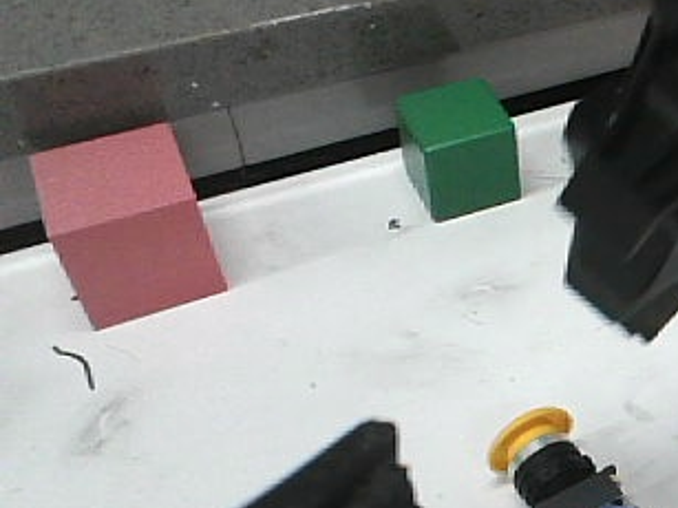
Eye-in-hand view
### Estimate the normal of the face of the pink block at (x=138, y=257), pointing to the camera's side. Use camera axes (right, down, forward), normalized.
x=0.28, y=0.63, z=-0.72

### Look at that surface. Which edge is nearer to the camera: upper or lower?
Upper

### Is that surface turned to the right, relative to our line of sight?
Yes

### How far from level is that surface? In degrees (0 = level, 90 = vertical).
89 deg

